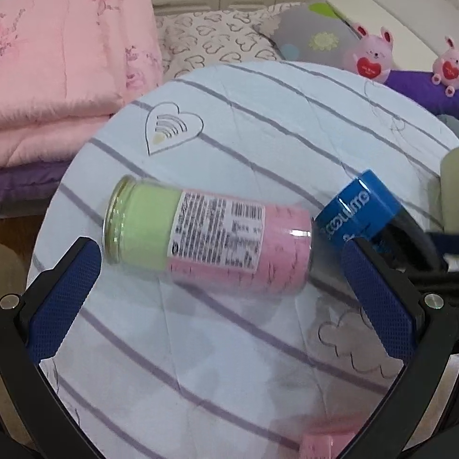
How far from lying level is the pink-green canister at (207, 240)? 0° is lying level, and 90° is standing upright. 1°
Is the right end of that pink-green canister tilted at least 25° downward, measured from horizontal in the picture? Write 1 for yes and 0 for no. 0
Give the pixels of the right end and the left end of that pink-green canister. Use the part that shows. (310, 261) and (106, 211)
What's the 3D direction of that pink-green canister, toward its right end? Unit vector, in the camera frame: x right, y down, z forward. (0.97, 0.23, 0.03)
